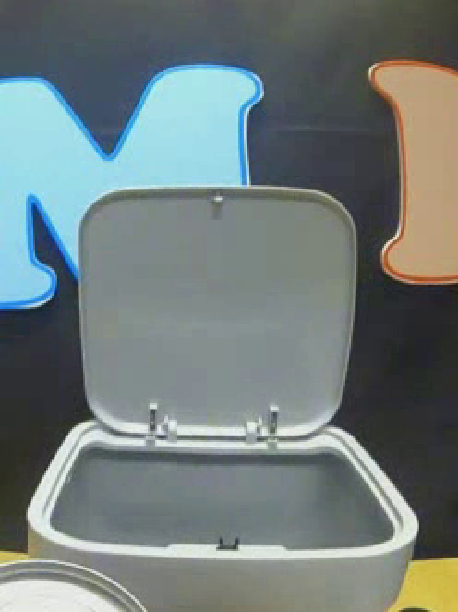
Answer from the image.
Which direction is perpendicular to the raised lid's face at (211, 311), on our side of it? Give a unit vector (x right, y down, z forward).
[0.10, 0.24, -0.96]
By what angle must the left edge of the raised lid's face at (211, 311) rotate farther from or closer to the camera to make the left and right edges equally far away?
turn it farther from the camera by 4 degrees
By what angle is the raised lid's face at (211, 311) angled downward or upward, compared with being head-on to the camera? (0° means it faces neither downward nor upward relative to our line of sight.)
down by 15 degrees
